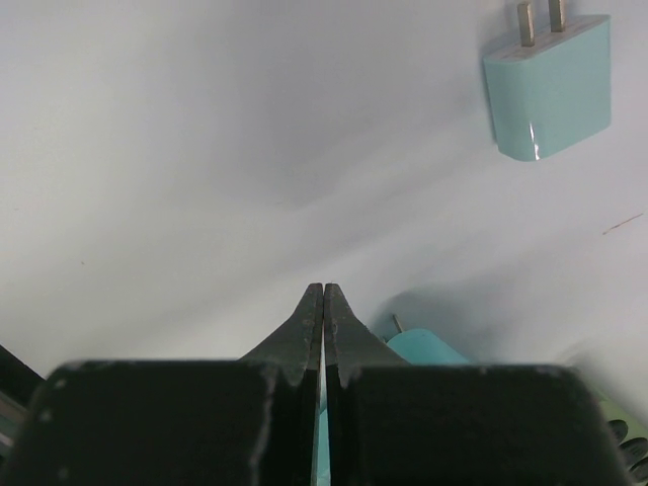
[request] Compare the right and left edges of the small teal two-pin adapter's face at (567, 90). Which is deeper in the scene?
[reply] The right edge.
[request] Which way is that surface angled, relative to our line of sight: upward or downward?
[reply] Downward.
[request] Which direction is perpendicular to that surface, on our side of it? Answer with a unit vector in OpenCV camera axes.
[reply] x=0.19, y=0.40, z=-0.89
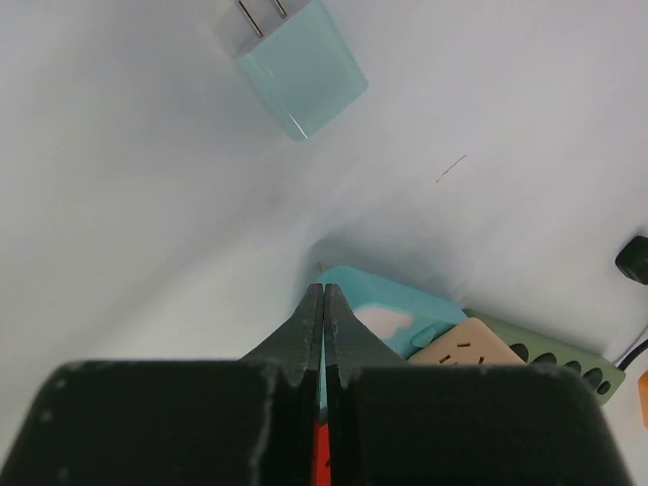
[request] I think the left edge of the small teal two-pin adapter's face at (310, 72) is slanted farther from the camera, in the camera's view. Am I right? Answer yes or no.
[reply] No.
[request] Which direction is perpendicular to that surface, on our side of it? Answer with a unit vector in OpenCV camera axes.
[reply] x=0.35, y=0.35, z=-0.87
